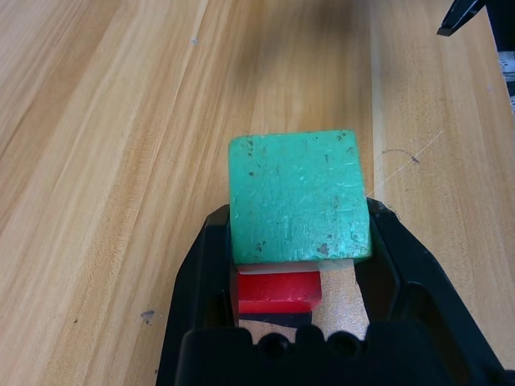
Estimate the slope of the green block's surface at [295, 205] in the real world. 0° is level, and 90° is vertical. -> 7°.
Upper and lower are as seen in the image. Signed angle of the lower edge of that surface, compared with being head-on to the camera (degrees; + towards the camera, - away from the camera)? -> 16
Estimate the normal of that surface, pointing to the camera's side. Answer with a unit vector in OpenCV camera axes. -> x=-0.06, y=-0.32, z=-0.95
